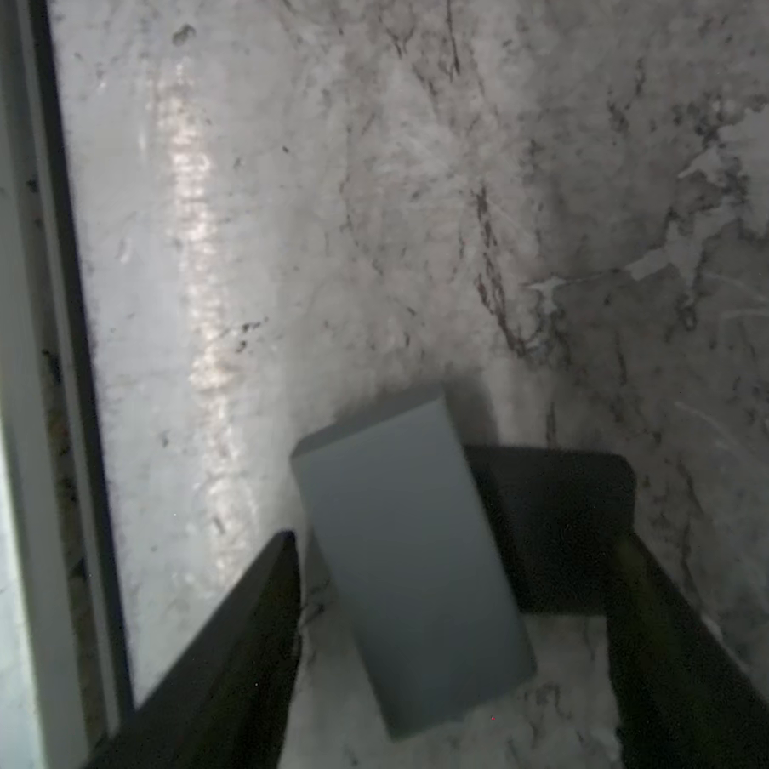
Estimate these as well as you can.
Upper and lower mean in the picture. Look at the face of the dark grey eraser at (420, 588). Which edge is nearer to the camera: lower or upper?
the upper edge
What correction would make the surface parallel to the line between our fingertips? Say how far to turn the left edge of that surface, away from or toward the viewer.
turn it away from the viewer by 3 deg
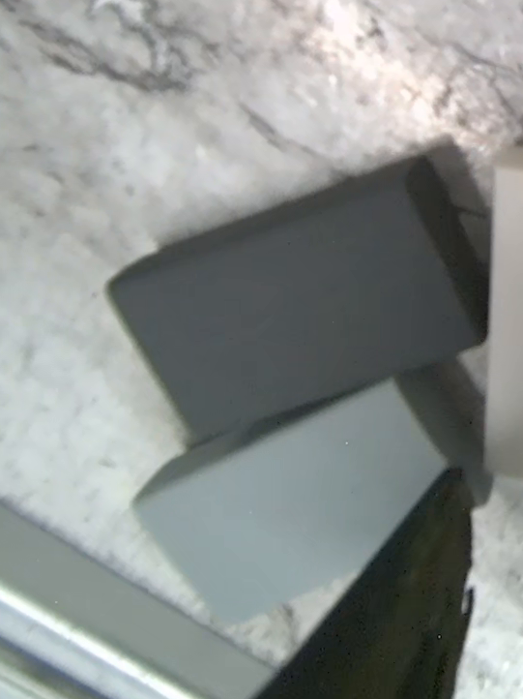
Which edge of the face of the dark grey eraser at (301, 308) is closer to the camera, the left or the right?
the right edge
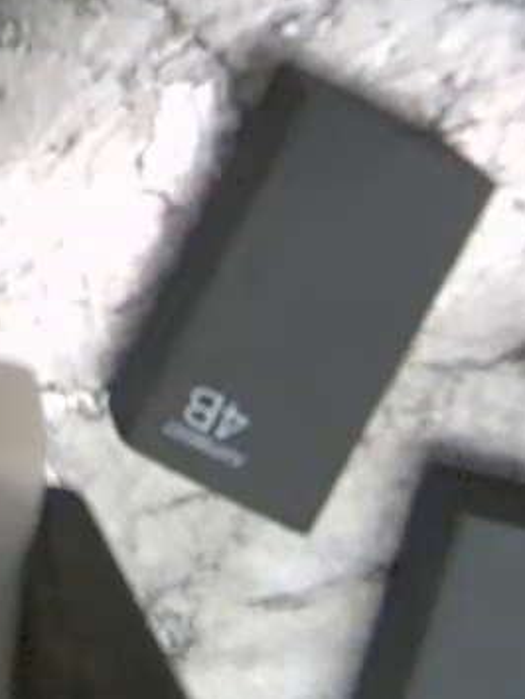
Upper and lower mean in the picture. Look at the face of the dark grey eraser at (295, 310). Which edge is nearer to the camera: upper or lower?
the upper edge
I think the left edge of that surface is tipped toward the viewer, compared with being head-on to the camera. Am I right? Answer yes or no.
yes
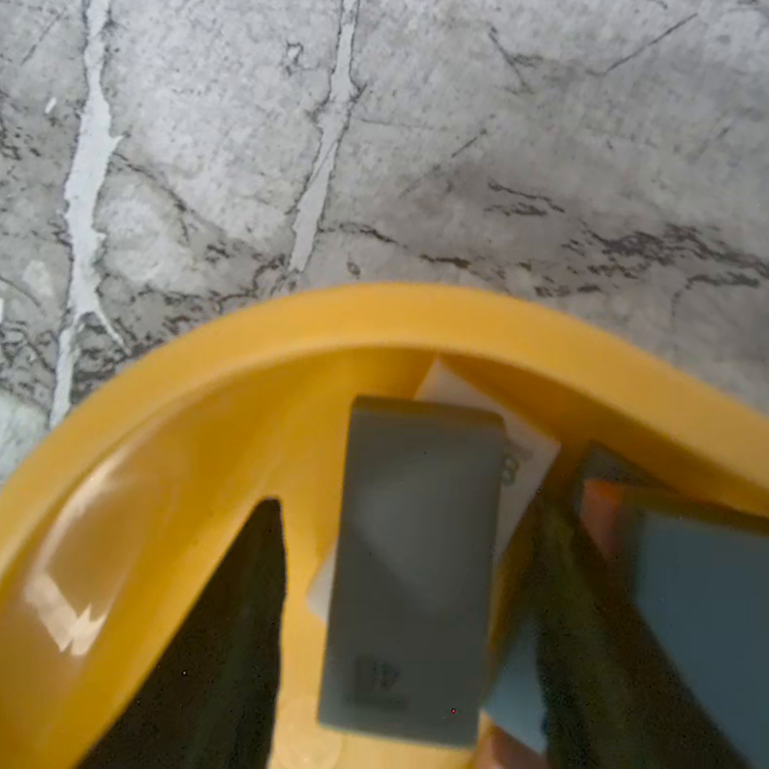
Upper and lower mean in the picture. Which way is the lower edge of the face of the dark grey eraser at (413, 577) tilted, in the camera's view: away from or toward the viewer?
away from the viewer
